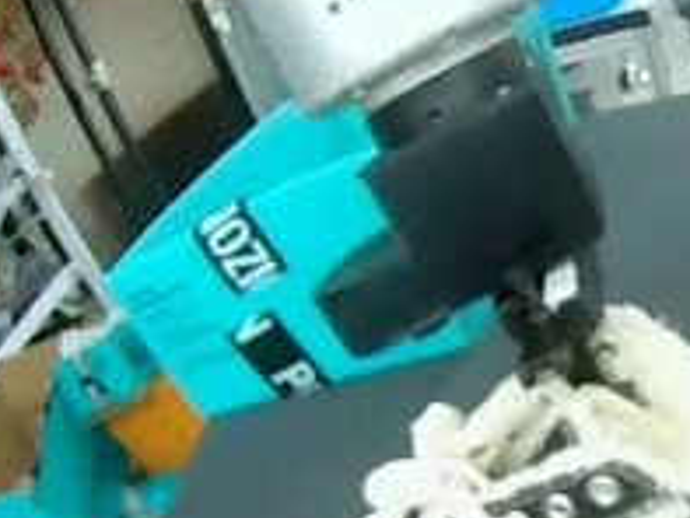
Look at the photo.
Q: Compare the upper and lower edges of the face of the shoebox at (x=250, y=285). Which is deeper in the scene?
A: Lower.
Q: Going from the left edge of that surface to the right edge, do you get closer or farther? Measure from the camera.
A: Closer.
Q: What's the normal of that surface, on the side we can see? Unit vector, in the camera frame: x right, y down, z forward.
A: x=-0.37, y=0.53, z=-0.76
